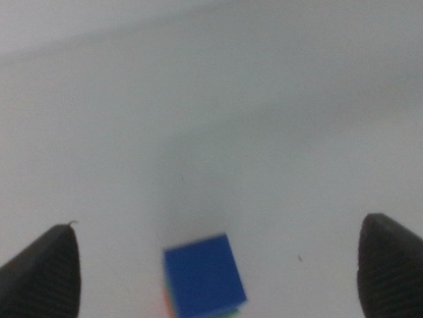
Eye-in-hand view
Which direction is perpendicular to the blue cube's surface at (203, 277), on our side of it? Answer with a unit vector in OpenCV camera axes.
(0.11, -0.37, -0.92)
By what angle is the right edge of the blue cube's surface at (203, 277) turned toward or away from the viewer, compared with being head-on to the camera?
6 deg away from the viewer.
